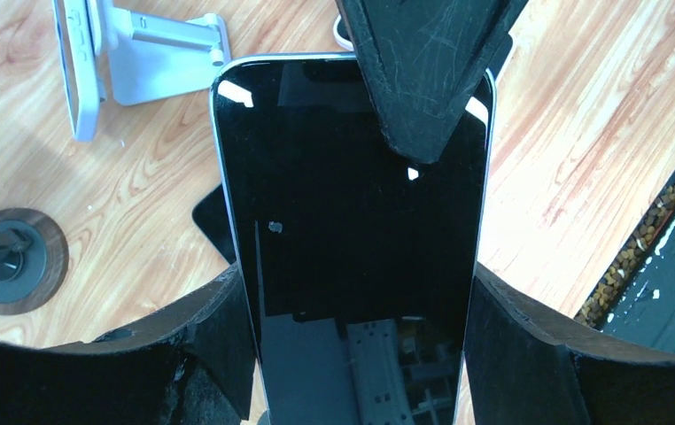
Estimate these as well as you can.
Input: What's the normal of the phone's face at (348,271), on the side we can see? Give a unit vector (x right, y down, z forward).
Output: (-0.01, 0.37, -0.93)
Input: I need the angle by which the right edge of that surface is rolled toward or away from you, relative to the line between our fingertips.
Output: Away from me by 4 deg.
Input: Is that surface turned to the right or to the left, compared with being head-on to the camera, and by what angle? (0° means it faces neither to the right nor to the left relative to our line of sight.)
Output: To the right by 2 deg.
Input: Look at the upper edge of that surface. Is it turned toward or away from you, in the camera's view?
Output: Toward me.
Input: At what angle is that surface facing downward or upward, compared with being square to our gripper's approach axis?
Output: Upward by 29 deg.
